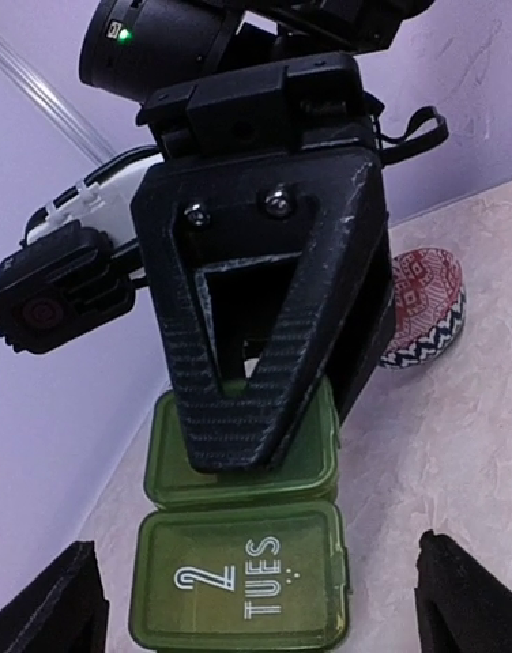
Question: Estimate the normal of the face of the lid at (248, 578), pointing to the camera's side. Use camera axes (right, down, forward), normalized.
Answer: (-0.28, -0.64, -0.71)

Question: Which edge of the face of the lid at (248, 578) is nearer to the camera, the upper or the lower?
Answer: the lower edge

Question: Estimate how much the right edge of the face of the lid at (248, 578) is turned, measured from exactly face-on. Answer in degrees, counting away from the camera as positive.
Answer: -17

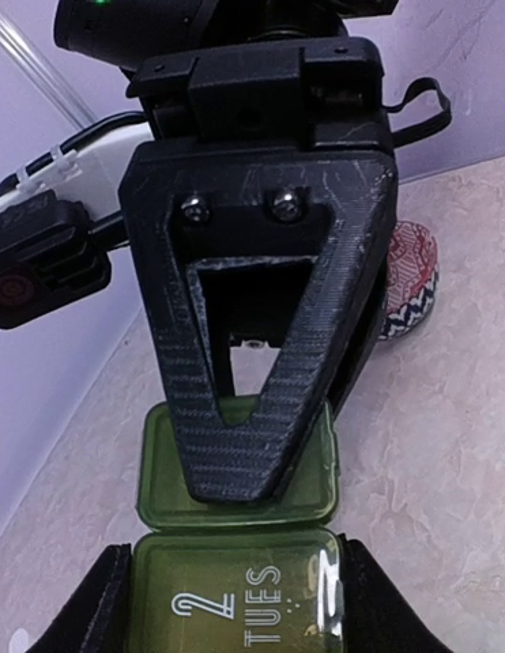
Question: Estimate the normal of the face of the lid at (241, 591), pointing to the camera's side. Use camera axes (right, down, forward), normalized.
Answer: (-0.17, -0.55, -0.82)

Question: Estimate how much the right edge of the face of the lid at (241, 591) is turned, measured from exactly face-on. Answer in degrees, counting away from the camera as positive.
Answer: -11

